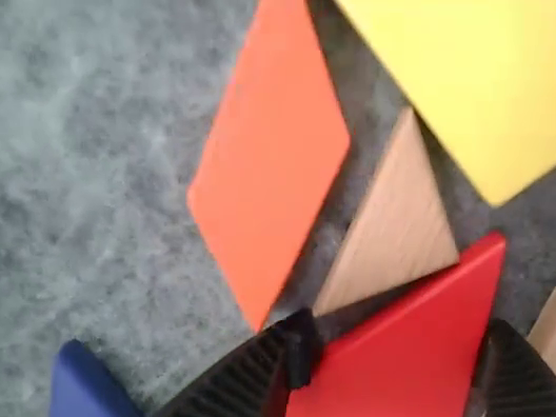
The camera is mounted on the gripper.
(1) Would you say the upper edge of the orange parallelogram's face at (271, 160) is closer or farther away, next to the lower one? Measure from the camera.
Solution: Closer
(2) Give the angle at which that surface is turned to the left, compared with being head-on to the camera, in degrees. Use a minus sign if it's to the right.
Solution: 6
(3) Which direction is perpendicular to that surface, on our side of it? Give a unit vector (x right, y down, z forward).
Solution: (-0.10, 0.28, -0.95)
